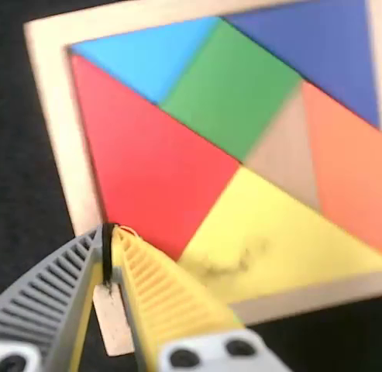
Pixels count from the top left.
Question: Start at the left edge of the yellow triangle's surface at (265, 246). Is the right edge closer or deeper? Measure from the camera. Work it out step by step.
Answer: Normal (right, down, forward): (0.20, 0.14, -0.97)
Result: deeper

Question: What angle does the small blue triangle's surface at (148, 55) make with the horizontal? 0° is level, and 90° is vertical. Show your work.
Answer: Normal (right, down, forward): (0.22, 0.13, -0.97)
Up: (0.20, 0.13, -0.97)
Result: 1°

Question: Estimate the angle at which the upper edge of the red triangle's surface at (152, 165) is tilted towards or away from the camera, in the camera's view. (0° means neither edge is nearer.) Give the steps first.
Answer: Normal (right, down, forward): (0.21, 0.14, -0.97)
Result: towards the camera by 5°

